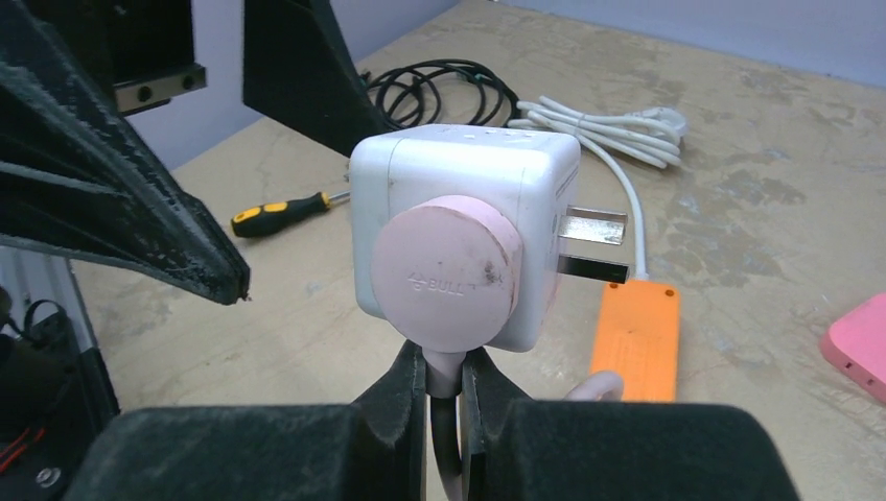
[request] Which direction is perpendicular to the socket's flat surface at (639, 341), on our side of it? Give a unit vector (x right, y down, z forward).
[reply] (-0.23, -0.65, -0.72)
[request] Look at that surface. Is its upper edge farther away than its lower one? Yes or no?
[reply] Yes.
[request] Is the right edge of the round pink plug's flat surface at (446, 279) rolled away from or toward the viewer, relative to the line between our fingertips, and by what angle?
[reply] Toward by 16 degrees.
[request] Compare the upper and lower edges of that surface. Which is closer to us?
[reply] Upper.
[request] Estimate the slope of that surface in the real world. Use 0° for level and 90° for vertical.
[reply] 56 degrees.
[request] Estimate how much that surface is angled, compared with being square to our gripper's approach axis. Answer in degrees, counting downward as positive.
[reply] -29
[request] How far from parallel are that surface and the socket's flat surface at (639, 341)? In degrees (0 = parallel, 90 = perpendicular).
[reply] 56 degrees.
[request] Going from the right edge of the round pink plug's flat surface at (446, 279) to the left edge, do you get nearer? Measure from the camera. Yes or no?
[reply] No.
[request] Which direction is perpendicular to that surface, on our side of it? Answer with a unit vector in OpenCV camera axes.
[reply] (-0.30, 0.27, -0.92)
